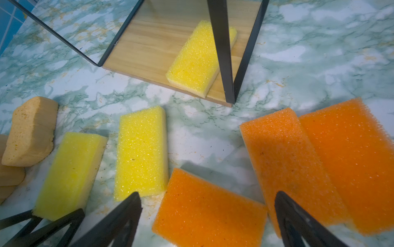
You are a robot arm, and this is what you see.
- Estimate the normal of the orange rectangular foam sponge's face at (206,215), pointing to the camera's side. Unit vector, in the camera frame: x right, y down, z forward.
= x=-0.26, y=-0.30, z=-0.92
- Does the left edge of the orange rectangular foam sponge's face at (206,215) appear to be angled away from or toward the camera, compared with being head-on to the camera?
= away
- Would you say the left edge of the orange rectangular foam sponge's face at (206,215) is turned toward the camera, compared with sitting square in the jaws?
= no
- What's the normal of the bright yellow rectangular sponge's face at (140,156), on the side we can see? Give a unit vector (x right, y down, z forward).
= x=-0.28, y=-0.32, z=-0.91
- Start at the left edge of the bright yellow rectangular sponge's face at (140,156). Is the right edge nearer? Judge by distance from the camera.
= yes
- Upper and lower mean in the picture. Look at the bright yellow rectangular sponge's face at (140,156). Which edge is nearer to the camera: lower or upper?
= lower
